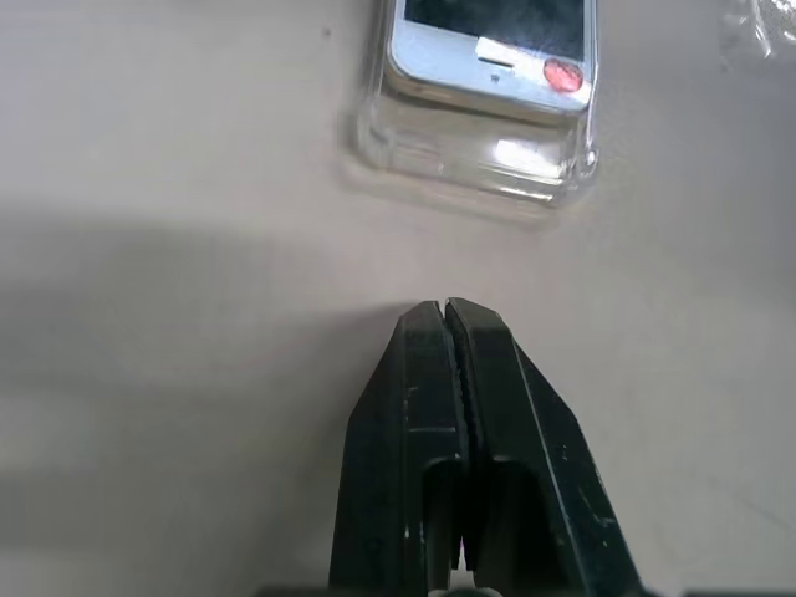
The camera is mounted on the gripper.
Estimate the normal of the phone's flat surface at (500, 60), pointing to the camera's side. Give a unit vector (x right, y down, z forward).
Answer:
(0.14, -0.23, -0.96)
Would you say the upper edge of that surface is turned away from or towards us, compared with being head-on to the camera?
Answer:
Away from us
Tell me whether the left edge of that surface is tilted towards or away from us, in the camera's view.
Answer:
Towards us
